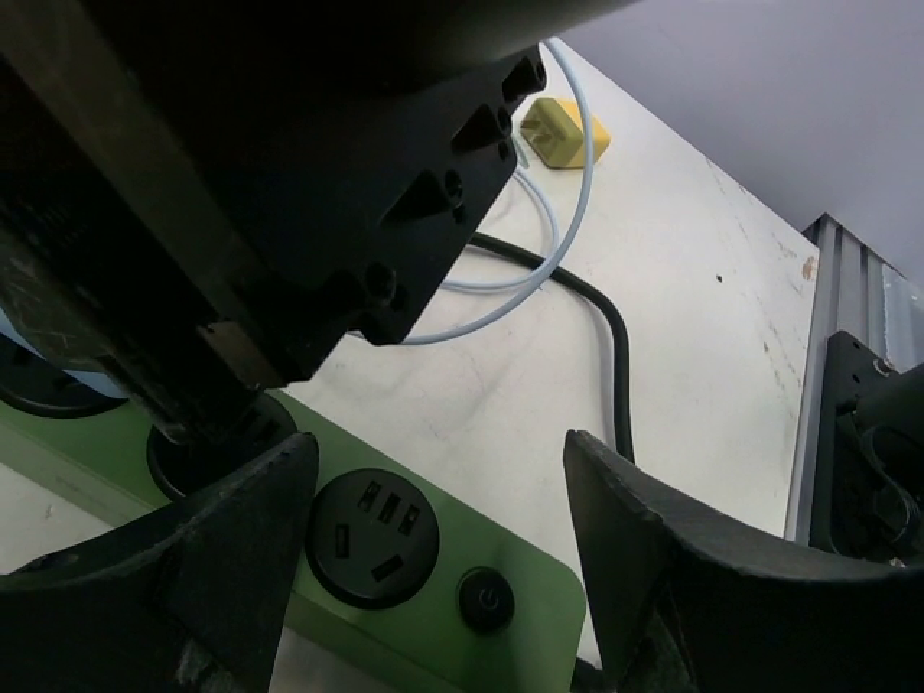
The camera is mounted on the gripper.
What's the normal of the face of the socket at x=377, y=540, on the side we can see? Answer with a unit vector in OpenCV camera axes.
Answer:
[0.38, -0.56, -0.73]
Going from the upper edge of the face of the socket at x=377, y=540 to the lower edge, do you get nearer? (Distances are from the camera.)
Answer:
yep
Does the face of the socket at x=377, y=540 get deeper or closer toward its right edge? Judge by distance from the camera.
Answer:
deeper
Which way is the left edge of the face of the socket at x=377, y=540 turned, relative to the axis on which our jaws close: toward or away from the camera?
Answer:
toward
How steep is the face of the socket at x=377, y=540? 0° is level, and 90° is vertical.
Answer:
2°
